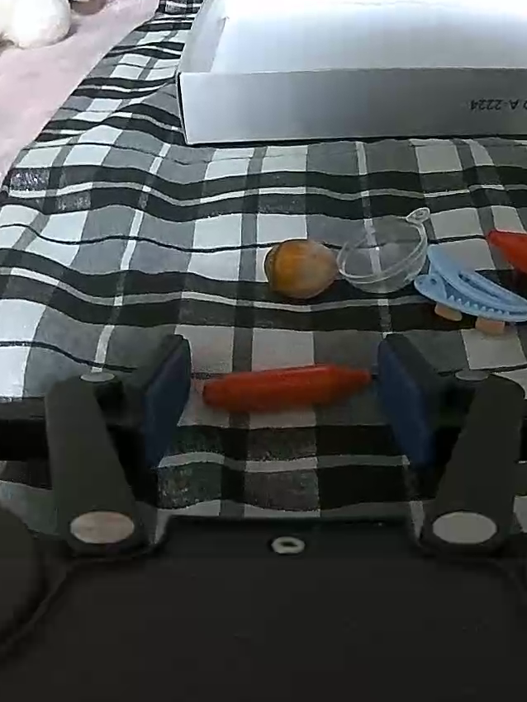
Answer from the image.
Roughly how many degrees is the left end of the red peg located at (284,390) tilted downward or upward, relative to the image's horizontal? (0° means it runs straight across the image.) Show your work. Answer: Ends: left (196,397); right (372,380)
Result: 6° downward
